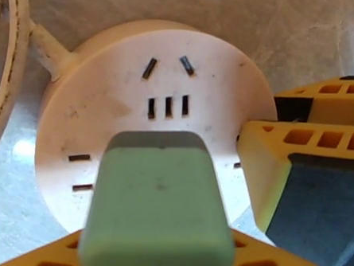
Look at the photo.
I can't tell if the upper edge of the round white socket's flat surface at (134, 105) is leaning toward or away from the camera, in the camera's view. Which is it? toward the camera
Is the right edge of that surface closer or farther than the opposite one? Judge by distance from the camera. farther
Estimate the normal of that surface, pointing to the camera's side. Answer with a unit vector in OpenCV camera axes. x=0.33, y=0.41, z=-0.85
